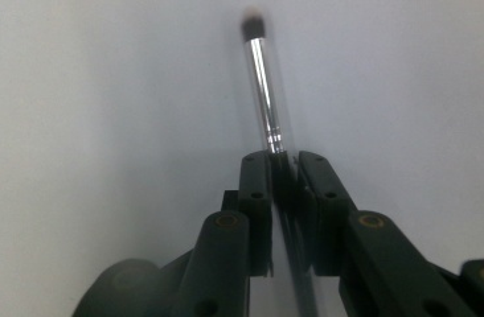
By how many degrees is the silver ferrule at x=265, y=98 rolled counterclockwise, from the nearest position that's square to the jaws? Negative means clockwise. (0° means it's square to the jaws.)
13
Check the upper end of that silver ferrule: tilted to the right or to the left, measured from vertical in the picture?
left
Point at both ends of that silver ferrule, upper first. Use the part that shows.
x=253, y=39 and x=277, y=153
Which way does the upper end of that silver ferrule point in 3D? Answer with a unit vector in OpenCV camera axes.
[-0.21, -0.98, -0.05]
